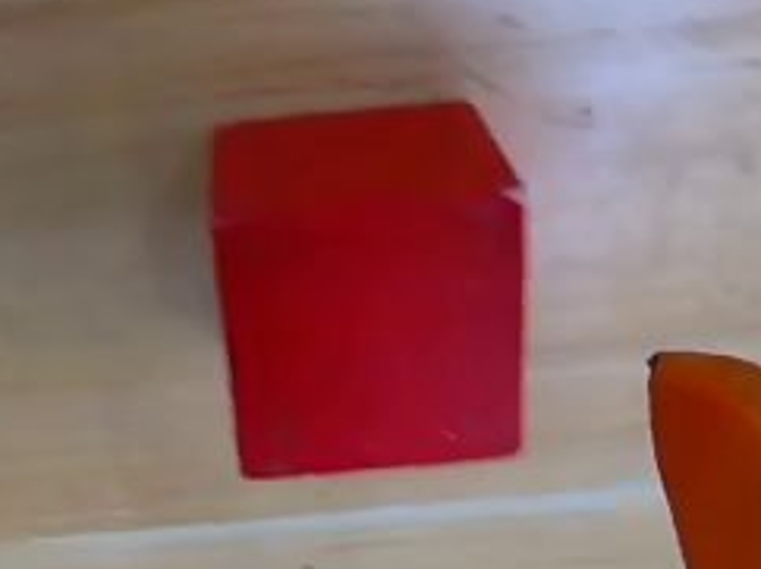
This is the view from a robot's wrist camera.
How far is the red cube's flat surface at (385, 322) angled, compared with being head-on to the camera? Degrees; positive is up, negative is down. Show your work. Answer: Normal (right, down, forward): x=0.11, y=0.44, z=-0.89
Result: -28
